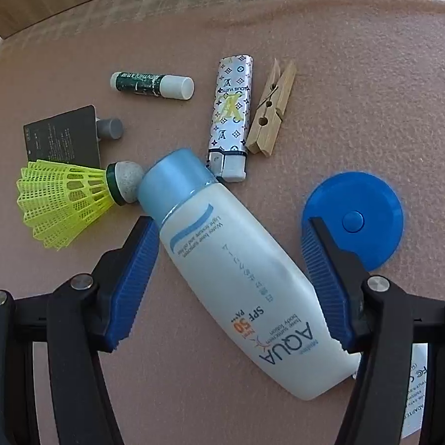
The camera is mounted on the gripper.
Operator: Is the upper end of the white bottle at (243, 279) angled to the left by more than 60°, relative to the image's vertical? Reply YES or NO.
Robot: NO
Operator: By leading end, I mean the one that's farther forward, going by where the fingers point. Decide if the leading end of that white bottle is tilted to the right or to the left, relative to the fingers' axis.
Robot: left
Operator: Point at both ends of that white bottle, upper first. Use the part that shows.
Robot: (161, 159) and (331, 390)
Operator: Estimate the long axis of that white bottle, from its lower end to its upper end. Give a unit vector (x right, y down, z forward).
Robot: (-0.55, -0.79, 0.27)
